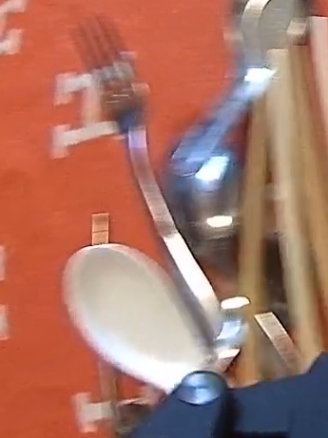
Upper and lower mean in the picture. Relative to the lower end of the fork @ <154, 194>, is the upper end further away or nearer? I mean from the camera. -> Further away.
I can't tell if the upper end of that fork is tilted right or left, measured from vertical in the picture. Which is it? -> Left.
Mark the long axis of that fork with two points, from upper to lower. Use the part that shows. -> <98, 16> and <235, 362>
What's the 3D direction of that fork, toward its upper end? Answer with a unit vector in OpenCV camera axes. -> x=-0.35, y=-0.81, z=0.47
